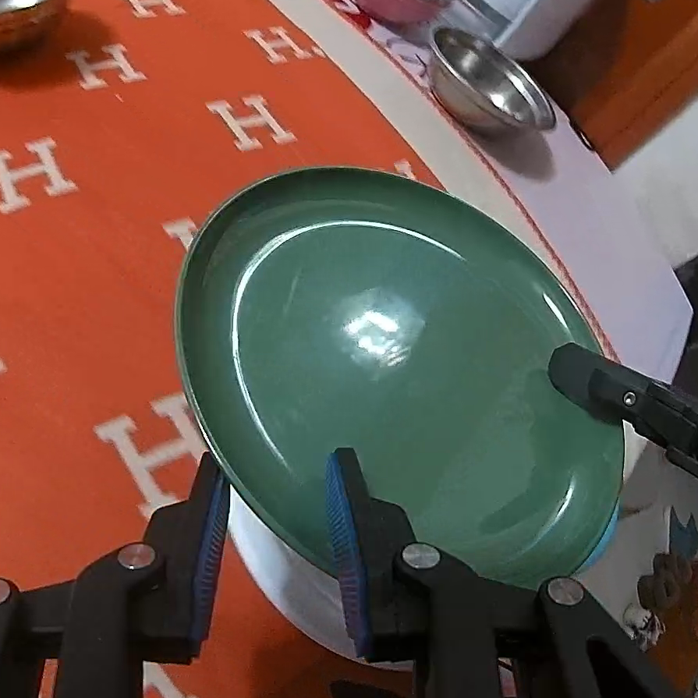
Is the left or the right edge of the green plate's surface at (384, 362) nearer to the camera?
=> the left edge
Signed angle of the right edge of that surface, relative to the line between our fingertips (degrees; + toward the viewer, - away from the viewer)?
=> -16
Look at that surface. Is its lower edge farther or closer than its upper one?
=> closer
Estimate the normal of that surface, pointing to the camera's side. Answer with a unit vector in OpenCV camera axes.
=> (0.43, -0.35, -0.84)
